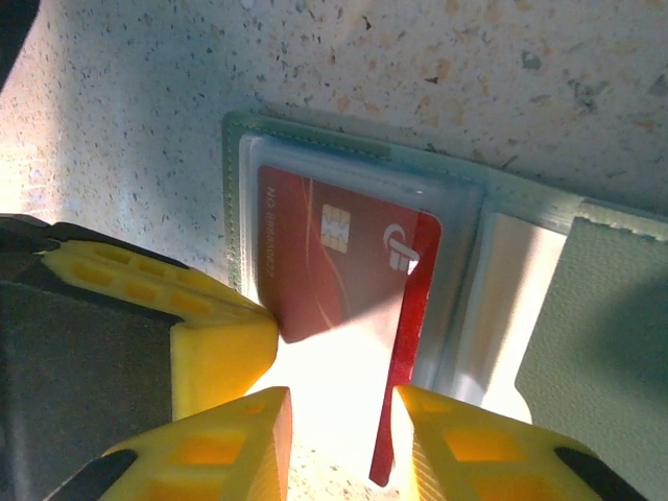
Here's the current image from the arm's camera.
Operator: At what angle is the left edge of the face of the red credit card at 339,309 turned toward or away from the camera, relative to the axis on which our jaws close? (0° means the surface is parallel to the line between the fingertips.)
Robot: away by 38°
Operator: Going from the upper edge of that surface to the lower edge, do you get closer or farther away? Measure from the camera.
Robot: farther away
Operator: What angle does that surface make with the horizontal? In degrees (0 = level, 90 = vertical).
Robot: 1°
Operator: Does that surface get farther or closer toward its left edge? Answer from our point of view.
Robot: farther
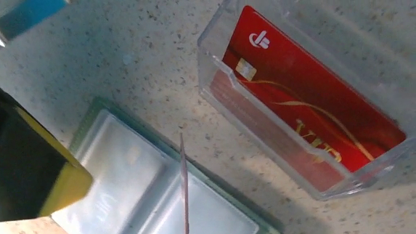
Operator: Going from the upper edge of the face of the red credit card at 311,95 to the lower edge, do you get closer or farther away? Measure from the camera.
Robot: farther away
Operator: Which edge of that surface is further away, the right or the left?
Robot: left
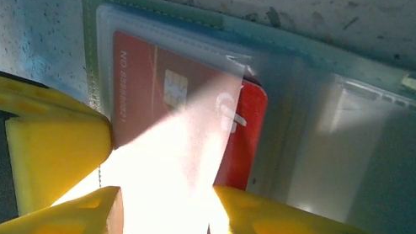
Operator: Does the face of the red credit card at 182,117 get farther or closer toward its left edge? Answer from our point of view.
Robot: farther
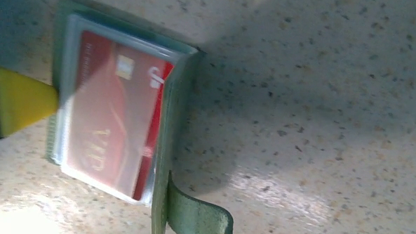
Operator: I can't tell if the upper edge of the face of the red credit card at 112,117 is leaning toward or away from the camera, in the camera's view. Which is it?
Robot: toward
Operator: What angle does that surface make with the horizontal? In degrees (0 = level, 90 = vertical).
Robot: 1°
